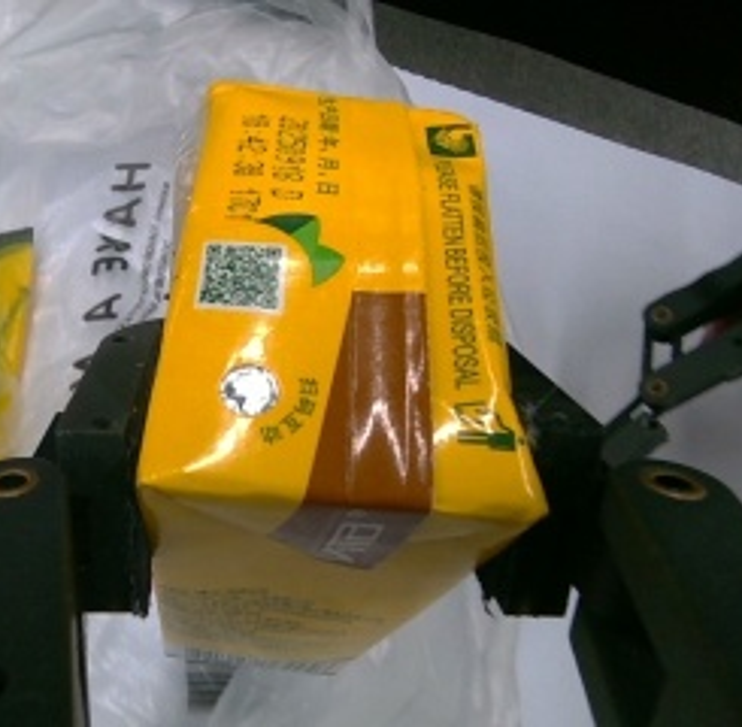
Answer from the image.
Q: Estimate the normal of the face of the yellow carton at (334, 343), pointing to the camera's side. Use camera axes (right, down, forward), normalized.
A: (0.25, -0.44, -0.87)
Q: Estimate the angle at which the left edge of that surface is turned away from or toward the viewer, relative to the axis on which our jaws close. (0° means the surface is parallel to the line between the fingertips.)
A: 3 degrees toward.
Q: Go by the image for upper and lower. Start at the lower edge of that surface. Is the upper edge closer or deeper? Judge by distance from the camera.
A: Deeper.
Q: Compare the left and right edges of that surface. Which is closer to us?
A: Left.
